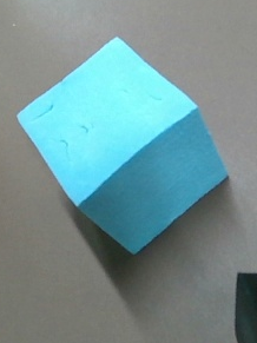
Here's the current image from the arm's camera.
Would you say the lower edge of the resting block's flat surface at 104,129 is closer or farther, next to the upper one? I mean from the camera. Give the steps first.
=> Normal (right, down, forward): (-0.34, -0.44, -0.83)
Result: closer
